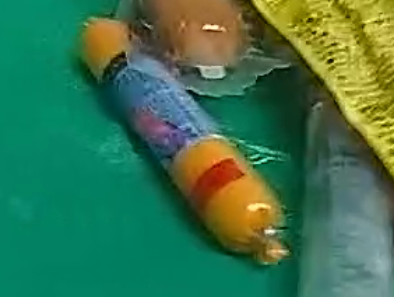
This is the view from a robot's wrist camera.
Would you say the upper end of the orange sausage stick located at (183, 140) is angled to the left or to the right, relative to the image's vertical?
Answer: to the left
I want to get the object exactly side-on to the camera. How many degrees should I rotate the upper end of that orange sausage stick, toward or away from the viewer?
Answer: turn it toward the viewer by 44 degrees
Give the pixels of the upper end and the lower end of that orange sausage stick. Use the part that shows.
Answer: (86, 23) and (277, 260)
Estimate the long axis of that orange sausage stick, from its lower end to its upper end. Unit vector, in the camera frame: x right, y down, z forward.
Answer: [-0.46, -0.59, 0.66]
